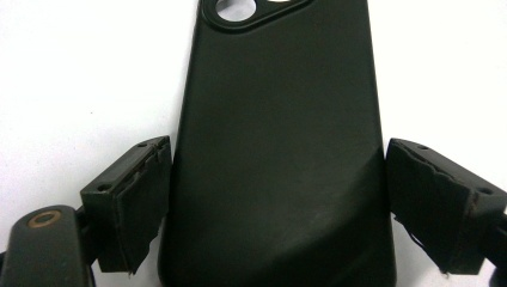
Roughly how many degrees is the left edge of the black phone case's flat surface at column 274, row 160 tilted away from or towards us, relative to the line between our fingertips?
away from us by 2°
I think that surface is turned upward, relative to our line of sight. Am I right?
yep
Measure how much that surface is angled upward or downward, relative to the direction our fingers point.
upward by 31°
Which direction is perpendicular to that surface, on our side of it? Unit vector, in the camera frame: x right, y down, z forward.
x=-0.04, y=-0.23, z=-0.97
